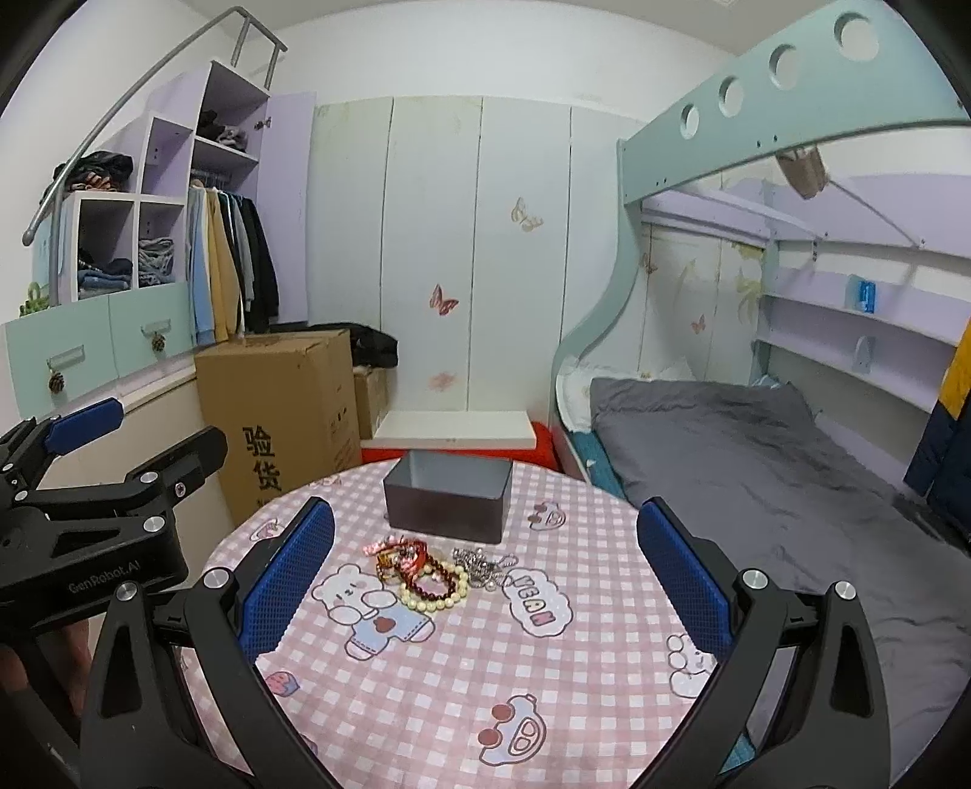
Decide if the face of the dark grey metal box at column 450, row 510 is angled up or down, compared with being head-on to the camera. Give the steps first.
Normal (right, down, forward): x=-0.18, y=0.29, z=-0.94
Result: Down.
